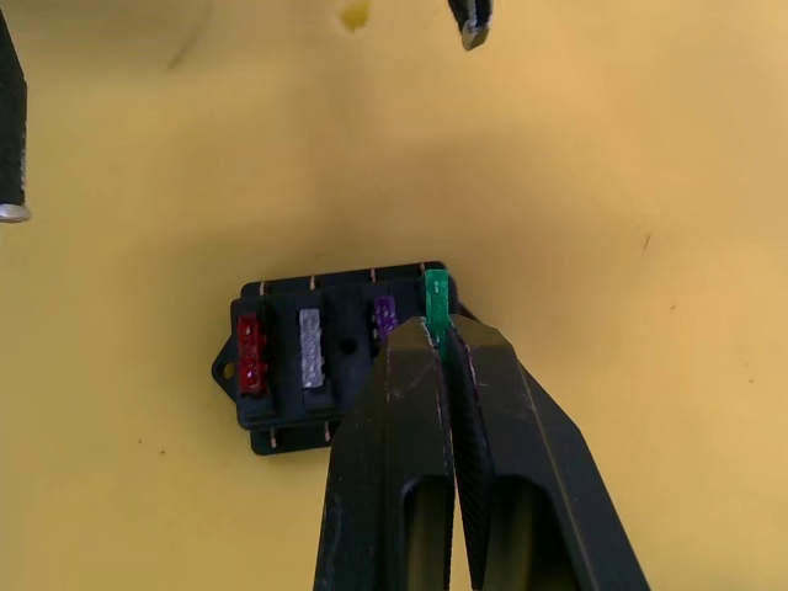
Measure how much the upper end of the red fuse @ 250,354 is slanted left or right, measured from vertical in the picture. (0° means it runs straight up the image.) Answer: left by 4°
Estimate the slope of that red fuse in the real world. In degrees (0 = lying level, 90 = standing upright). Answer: 5°
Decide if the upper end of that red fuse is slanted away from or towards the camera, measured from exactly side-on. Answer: away
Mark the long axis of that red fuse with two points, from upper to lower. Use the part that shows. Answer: 248,314 and 253,395
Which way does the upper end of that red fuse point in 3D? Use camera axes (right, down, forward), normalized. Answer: (-0.15, -0.94, 0.30)
